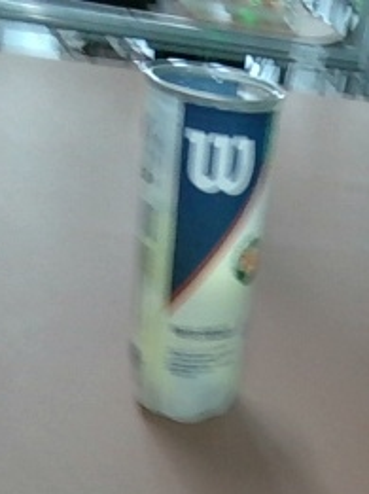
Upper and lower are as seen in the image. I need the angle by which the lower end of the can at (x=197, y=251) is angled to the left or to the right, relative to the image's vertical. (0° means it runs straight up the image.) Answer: to the left by 3 degrees
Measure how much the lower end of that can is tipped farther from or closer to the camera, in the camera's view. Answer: farther from the camera by 26 degrees
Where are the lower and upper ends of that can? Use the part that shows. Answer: (x=188, y=420) and (x=208, y=63)
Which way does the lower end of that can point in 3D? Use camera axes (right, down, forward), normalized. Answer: (-0.06, 0.91, 0.41)
